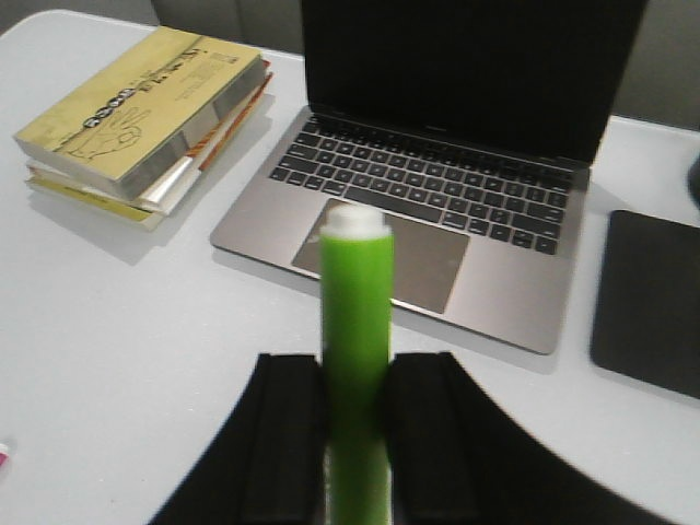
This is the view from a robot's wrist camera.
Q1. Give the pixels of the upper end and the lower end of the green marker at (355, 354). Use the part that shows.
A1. (355, 204) and (355, 524)

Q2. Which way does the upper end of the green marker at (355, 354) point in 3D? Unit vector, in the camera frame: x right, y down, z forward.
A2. (0.00, -0.95, -0.32)

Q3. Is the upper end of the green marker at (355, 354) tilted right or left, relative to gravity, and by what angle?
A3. right by 6 degrees

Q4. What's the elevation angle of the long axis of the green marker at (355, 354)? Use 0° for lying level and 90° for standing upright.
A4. 55 degrees

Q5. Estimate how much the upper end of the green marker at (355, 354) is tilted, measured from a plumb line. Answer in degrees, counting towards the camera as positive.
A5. -35

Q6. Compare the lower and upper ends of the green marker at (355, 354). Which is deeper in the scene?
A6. the lower end

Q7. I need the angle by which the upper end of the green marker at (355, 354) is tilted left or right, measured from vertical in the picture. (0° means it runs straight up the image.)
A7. 0 degrees

